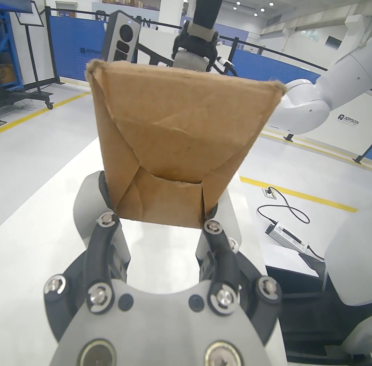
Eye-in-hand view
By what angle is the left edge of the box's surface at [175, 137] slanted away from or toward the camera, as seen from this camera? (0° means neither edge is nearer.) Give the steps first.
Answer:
Normal (right, down, forward): (0.04, 0.60, -0.80)
Result: 0°.
